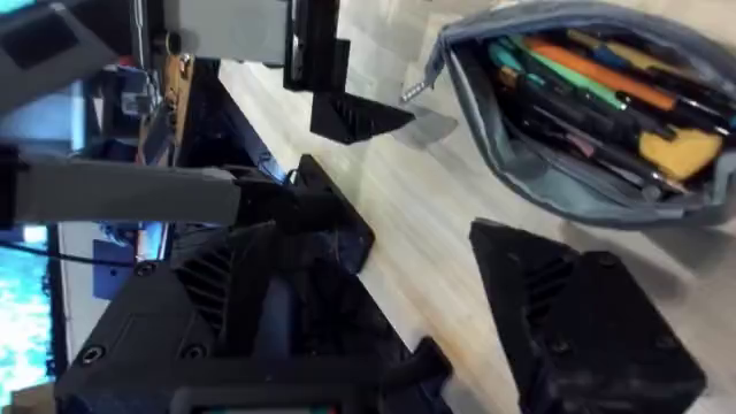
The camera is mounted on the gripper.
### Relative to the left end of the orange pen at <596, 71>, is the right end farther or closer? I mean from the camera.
closer

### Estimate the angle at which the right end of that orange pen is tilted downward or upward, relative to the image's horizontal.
down by 24 deg

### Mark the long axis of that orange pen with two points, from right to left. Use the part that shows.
<676, 106> and <524, 39>

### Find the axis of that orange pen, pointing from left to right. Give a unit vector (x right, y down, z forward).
[0.52, 0.58, -0.63]

